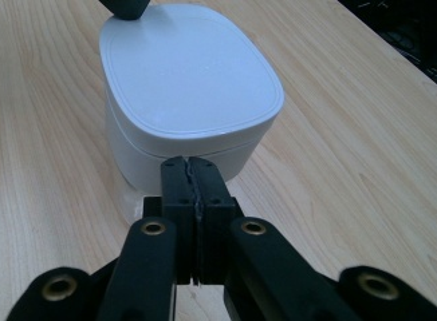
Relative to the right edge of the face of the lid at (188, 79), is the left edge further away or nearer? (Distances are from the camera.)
Nearer.

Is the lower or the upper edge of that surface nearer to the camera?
The lower edge.

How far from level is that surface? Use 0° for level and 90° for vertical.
2 deg.

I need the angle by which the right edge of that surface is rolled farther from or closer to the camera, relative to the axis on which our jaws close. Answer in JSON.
{"direction": "farther", "degrees": 5}

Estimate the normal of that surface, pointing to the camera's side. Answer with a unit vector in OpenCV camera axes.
(0.25, -0.51, -0.82)

